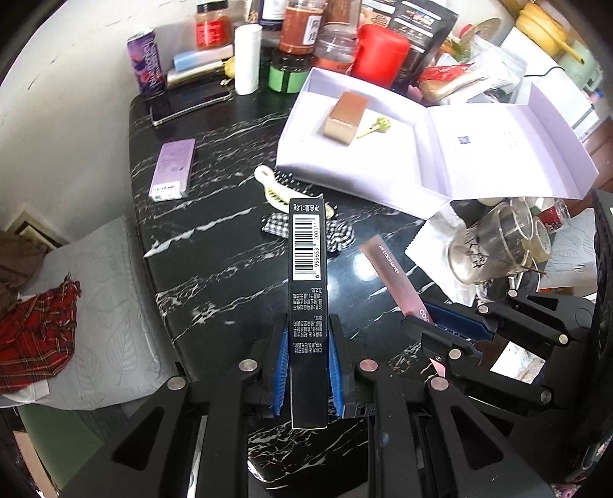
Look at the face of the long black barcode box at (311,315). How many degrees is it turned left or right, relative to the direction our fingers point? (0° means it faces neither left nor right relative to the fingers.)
0°

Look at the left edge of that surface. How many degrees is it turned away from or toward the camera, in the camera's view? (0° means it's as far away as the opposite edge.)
toward the camera by 3°

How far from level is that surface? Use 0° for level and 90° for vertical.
11°

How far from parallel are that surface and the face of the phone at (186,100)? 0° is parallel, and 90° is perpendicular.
12°

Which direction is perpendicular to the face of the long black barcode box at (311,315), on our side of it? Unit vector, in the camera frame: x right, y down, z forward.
x=0.03, y=-0.22, z=-0.98

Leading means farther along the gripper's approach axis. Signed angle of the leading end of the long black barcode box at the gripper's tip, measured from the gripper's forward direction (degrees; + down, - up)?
-65

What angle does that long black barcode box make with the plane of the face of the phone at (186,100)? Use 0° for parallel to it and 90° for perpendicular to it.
9°

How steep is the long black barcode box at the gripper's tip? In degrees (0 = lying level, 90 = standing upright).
8°

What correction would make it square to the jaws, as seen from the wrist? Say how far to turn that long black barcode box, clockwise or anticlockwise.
turn it clockwise by 1°

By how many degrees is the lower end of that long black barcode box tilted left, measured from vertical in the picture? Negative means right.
-1

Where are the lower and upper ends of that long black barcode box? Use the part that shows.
(310,428) and (307,197)

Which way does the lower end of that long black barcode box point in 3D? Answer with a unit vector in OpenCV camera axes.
x=0.01, y=0.98, z=-0.21

